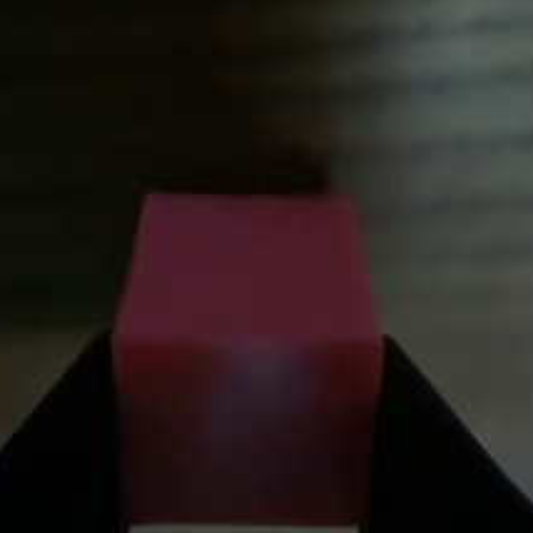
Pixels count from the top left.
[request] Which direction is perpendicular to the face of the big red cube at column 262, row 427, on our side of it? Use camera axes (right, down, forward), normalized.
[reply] x=0.06, y=0.47, z=-0.88
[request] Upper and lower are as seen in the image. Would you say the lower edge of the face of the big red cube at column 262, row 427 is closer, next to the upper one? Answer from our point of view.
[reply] No
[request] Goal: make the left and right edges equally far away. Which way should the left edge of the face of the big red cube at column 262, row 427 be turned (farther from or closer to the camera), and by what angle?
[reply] Turn it farther from the camera by 4 degrees
